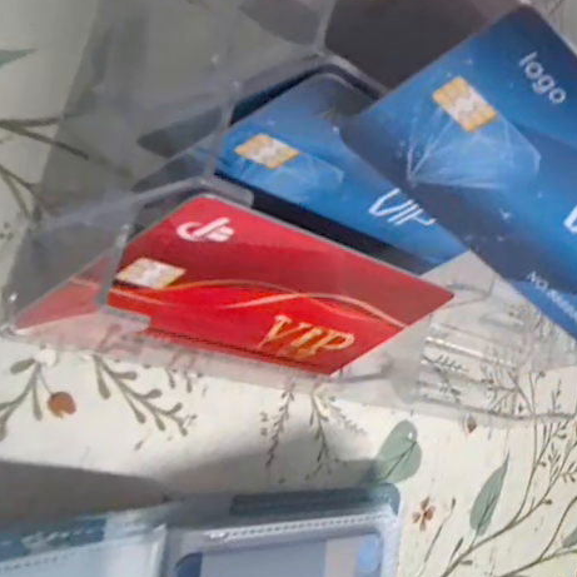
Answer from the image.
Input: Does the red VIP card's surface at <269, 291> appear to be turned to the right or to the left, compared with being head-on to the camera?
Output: Right.
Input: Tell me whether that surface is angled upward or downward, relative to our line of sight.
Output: Down.
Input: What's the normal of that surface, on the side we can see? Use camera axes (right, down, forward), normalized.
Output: x=0.15, y=0.86, z=-0.49
